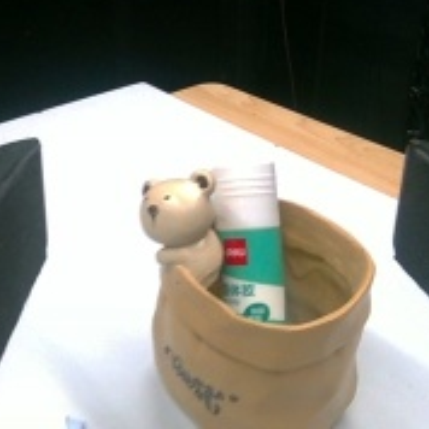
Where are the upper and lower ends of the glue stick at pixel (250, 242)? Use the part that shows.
(244, 166) and (256, 323)
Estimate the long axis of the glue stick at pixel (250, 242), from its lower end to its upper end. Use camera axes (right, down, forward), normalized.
(-0.06, -1.00, -0.05)
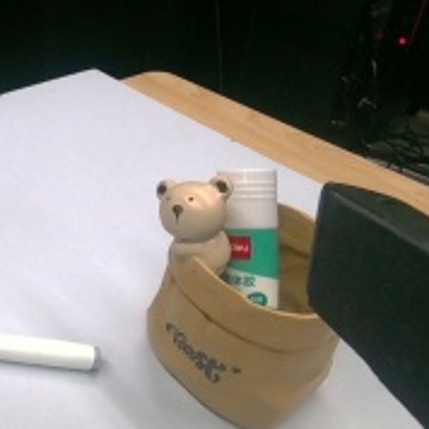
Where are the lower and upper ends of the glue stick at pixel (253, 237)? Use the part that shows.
(255, 306) and (250, 170)
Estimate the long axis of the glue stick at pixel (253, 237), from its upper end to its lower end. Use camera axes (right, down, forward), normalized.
(0.03, 0.99, 0.10)
